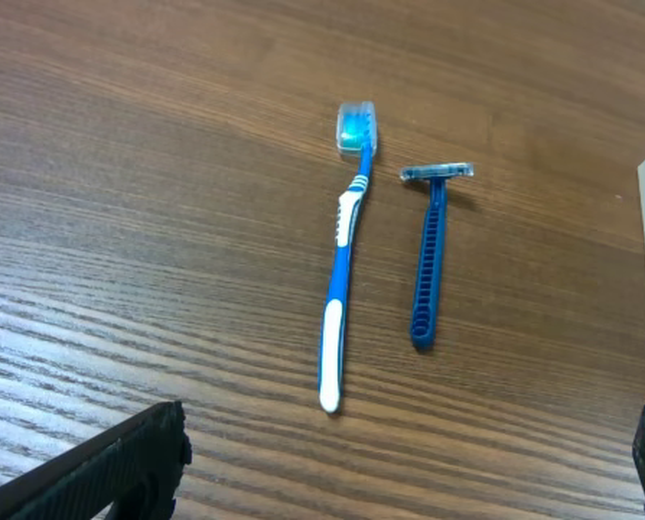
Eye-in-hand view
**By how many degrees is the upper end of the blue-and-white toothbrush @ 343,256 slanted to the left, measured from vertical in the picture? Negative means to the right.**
-8

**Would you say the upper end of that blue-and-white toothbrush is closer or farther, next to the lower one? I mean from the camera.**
Farther

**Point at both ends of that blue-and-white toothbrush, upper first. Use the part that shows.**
365,101 and 323,412

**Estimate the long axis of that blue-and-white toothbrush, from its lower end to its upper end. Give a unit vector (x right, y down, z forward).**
[0.14, -0.83, 0.54]

